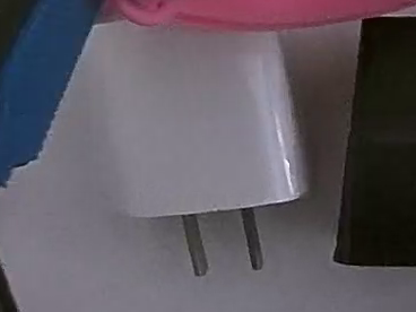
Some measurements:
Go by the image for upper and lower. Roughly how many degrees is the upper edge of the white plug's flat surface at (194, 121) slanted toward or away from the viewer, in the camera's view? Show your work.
Normal (right, down, forward): (-0.20, 0.08, -0.98)
Result: 2° toward
